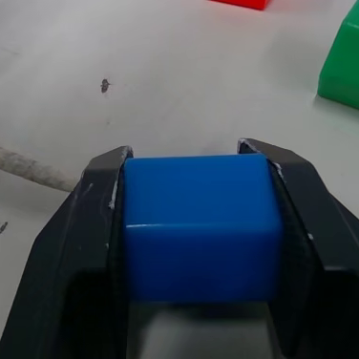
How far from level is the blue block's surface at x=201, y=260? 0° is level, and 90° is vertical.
75°

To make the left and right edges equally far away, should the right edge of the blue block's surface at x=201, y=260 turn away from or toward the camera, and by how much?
turn it toward the camera by 3°

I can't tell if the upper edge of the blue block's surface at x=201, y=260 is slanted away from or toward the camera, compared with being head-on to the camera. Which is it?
toward

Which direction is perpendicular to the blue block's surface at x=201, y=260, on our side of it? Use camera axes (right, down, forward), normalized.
(0.00, 0.60, -0.80)

